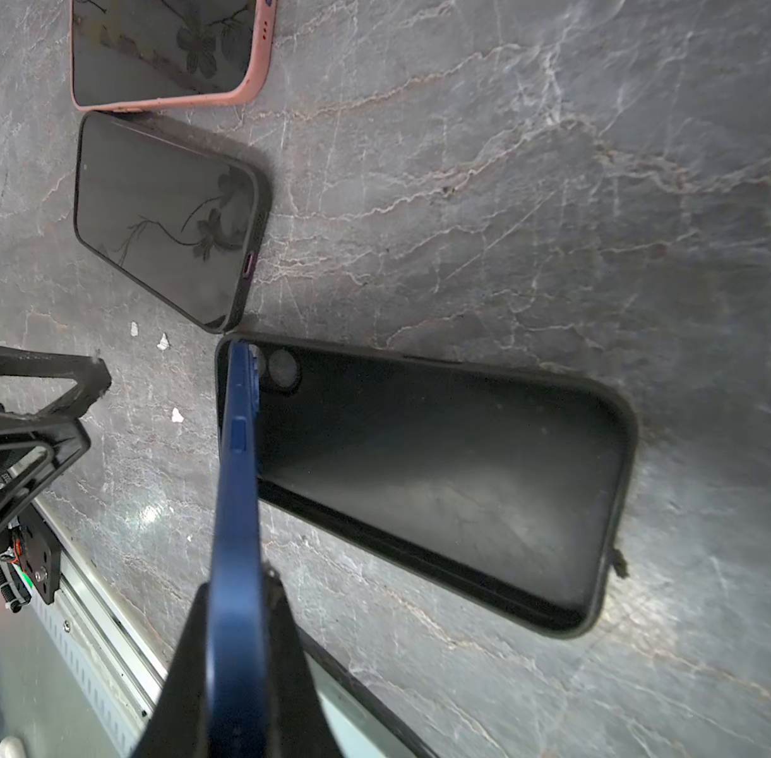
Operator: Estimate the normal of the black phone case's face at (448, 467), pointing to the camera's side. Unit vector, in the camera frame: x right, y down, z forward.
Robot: x=-0.43, y=0.17, z=-0.89
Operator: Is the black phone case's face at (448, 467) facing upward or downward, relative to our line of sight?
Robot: Down.
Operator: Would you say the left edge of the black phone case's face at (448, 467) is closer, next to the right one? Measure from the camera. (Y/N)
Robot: N
